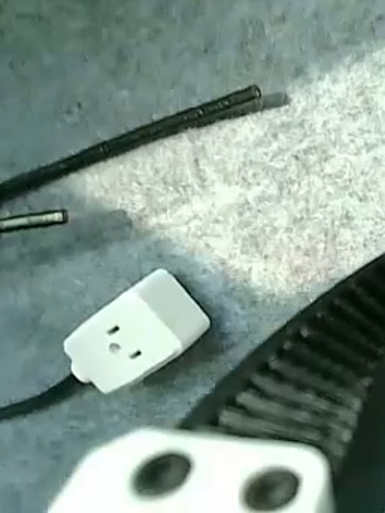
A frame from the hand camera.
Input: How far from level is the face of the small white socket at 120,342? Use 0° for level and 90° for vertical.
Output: 4 deg.
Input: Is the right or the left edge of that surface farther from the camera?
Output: Left.
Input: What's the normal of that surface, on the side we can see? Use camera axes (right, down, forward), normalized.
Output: [-0.52, 0.35, -0.78]
